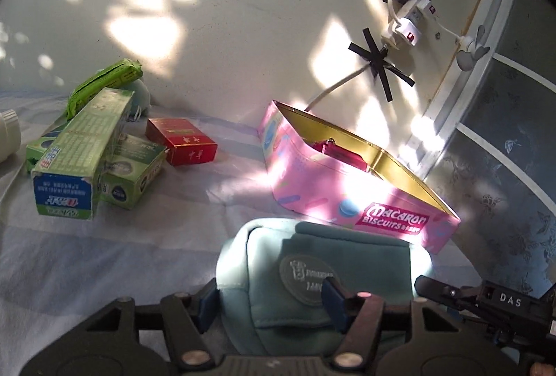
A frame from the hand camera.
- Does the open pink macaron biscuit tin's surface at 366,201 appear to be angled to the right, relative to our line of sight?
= yes
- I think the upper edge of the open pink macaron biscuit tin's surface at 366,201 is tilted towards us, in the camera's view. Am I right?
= yes
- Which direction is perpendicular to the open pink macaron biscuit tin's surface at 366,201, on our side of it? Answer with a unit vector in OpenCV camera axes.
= x=0.12, y=0.50, z=-0.86
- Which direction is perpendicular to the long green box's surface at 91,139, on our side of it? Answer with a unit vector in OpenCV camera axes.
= x=0.41, y=-0.81, z=-0.41
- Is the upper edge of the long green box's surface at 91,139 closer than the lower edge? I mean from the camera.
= no
